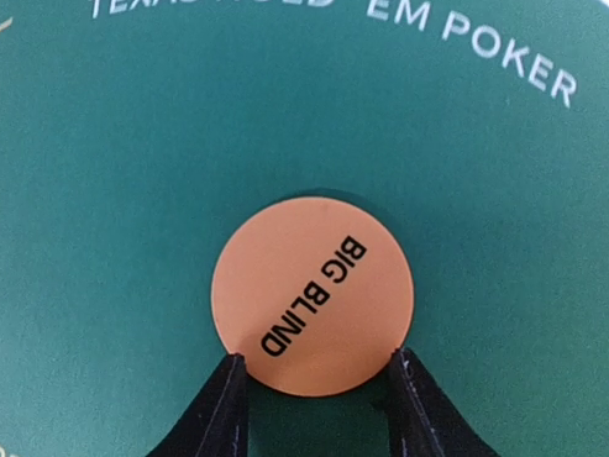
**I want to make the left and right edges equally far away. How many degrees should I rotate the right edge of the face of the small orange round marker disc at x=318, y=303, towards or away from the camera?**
0 degrees

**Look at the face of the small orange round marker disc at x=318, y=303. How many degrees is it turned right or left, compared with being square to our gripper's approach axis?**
left by 1 degree

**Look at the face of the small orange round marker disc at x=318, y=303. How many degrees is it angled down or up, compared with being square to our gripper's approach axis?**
up by 40 degrees

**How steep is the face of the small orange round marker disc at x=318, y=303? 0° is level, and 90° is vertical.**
3 degrees

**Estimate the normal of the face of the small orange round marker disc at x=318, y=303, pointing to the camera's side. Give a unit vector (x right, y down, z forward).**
(-0.04, -0.08, -1.00)

